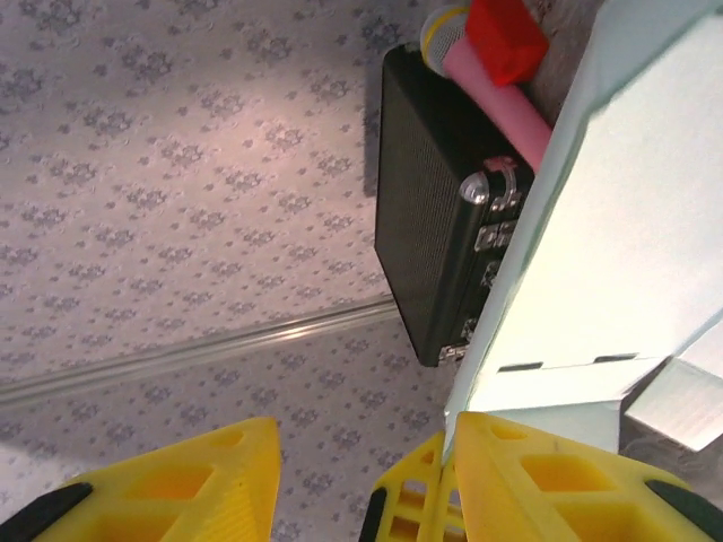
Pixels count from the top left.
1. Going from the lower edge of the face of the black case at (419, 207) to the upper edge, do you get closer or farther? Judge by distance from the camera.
Closer
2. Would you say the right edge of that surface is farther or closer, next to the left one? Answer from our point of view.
Closer
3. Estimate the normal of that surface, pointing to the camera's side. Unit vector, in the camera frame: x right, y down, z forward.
(-0.96, 0.22, -0.17)
